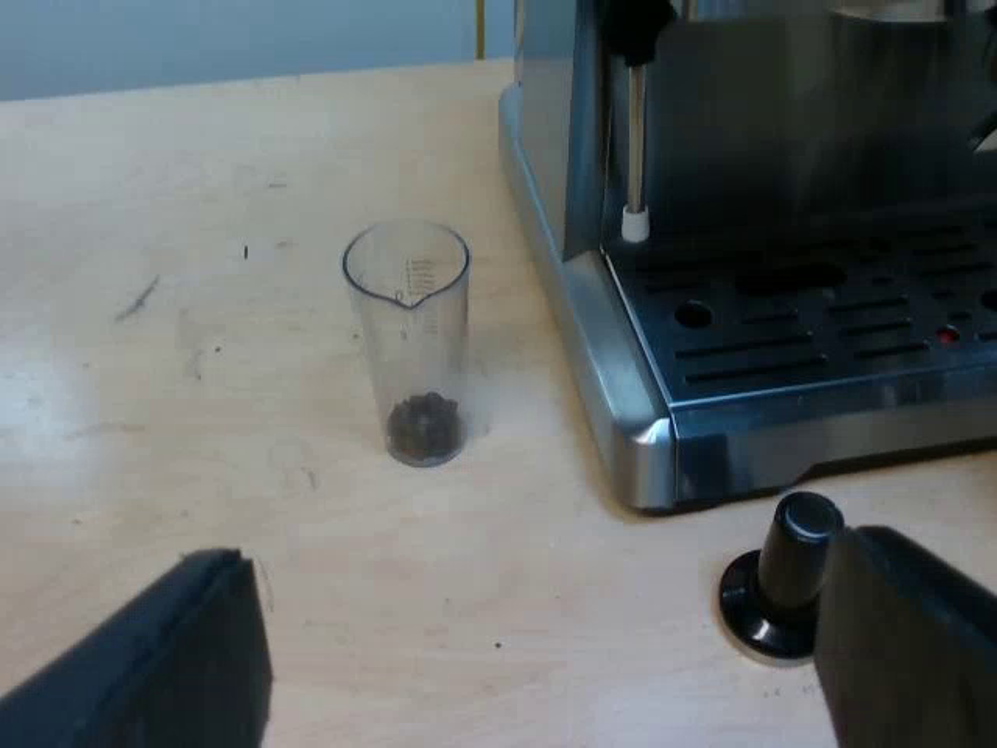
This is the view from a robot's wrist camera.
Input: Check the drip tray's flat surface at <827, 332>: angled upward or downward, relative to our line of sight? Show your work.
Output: Normal (right, down, forward): [0.01, -0.70, -0.72]
Result: Up.
